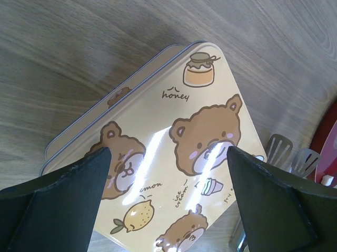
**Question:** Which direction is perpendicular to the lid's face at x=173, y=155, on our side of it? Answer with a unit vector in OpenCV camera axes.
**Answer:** [0.45, 0.32, -0.83]

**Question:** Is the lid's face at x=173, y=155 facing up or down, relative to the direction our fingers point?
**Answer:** Up

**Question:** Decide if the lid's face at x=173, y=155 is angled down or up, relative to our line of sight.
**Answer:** Down

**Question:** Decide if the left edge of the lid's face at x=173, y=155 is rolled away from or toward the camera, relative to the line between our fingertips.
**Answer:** Toward

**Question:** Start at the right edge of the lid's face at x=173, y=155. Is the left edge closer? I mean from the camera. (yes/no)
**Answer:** Yes

